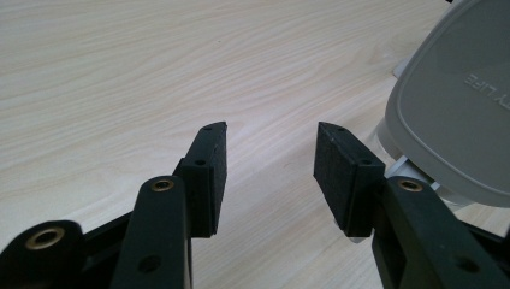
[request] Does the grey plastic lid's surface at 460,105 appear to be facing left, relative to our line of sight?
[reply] yes
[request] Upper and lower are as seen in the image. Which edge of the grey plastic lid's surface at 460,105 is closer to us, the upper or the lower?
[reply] the upper edge
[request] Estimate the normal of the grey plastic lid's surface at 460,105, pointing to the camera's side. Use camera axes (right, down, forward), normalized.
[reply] (-0.76, 0.46, -0.46)
